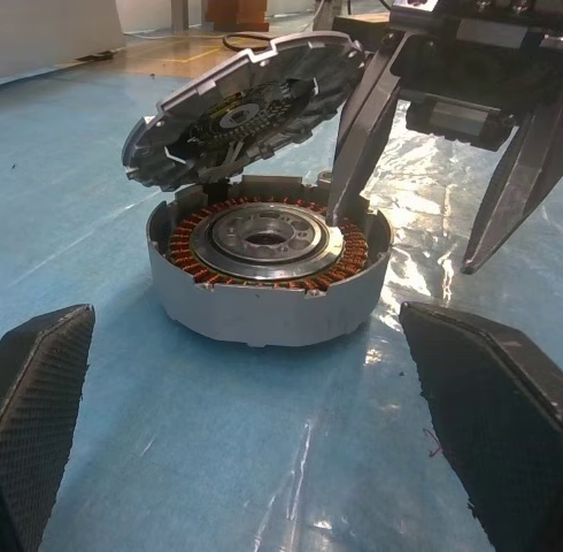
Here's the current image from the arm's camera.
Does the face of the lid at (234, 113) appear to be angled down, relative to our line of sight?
Yes.

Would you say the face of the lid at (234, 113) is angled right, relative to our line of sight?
Yes.

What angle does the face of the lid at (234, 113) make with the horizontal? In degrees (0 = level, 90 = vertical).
48 deg.

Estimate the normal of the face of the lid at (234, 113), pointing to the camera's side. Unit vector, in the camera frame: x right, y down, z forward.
[0.44, 0.90, -0.08]

